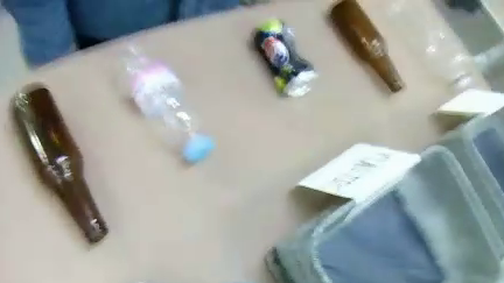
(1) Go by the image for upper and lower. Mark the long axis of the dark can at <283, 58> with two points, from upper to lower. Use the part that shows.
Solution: <264, 22> and <302, 94>
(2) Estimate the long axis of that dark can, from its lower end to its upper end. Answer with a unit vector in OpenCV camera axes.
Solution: (-0.46, -0.87, 0.16)
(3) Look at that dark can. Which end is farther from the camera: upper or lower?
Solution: upper
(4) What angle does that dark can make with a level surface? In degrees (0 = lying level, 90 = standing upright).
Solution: 7 degrees
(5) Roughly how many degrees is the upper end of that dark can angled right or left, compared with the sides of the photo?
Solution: left by 28 degrees
